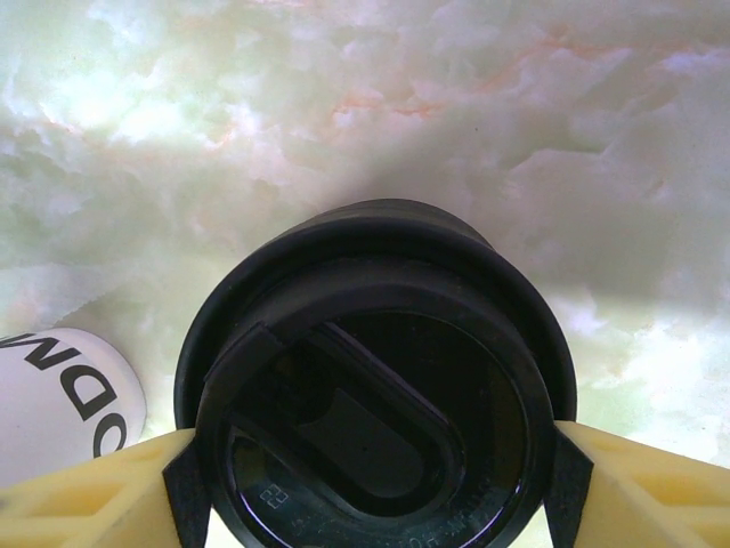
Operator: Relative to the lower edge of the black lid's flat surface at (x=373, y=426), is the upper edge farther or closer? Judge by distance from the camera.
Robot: Closer
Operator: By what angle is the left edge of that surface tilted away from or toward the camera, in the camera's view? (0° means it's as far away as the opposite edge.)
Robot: Toward the camera by 1°
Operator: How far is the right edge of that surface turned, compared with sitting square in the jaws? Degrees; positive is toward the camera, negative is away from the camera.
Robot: -1
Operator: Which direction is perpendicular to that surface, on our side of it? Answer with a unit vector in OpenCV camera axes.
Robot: x=0.00, y=0.23, z=-0.97
